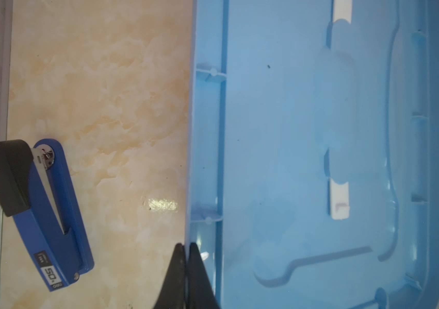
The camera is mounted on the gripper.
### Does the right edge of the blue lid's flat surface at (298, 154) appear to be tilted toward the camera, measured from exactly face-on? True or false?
False.

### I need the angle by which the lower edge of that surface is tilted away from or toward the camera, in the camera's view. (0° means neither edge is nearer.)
0°.

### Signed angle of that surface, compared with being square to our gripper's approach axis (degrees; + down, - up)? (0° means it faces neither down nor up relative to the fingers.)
-27

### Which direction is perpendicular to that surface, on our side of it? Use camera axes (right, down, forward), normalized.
x=0.44, y=0.00, z=-0.90

